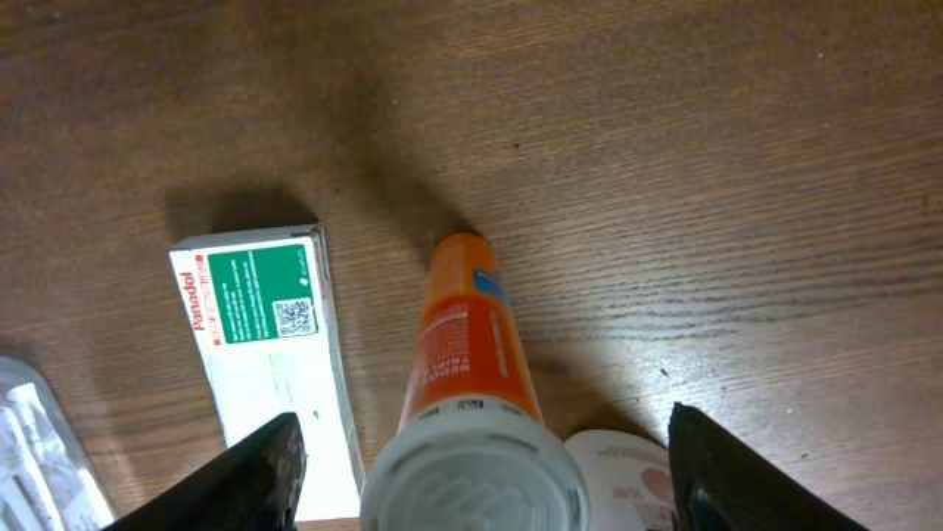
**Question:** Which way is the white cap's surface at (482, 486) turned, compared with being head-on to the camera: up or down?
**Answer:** down

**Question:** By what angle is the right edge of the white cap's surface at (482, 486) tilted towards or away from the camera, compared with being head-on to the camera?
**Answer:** 4° away from the camera

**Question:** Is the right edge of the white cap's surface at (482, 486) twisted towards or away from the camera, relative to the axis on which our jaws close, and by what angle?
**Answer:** 2° away from the camera

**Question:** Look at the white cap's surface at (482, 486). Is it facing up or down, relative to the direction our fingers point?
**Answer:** up

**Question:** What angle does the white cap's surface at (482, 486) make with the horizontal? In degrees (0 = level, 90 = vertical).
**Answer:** 4°

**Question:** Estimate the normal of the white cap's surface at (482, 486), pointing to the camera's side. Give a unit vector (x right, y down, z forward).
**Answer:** (0.03, 0.21, -0.98)

